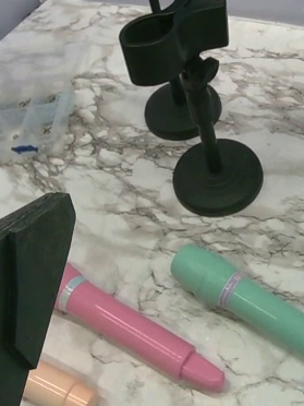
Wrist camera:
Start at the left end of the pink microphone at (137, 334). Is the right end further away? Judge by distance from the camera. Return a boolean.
false
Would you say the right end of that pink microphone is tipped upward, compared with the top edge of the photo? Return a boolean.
false
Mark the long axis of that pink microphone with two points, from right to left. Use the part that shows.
(223, 386) and (53, 283)
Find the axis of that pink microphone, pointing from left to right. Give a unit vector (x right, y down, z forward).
(0.82, 0.38, -0.43)
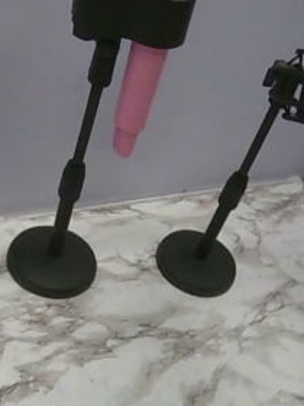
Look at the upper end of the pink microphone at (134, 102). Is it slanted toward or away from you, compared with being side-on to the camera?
toward
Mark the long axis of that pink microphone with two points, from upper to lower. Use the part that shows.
(150, 45) and (120, 156)
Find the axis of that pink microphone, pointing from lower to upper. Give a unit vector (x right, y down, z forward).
(0.25, -0.72, -0.65)
